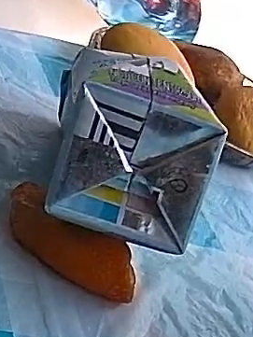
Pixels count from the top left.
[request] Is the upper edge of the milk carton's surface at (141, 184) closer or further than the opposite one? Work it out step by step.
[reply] Normal (right, down, forward): [0.12, 0.25, -0.96]
Result: closer
